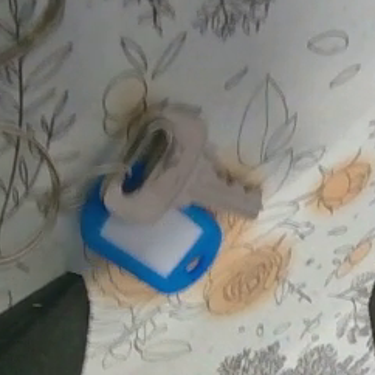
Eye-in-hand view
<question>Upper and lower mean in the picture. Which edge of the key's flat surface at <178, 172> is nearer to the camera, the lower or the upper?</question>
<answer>Upper</answer>
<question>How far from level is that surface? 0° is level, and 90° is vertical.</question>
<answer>6°</answer>
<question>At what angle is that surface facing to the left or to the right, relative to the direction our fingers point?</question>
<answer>40° right</answer>
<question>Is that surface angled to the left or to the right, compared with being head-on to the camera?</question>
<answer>Right</answer>
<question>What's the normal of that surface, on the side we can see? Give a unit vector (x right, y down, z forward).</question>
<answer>(0.60, 0.54, -0.60)</answer>
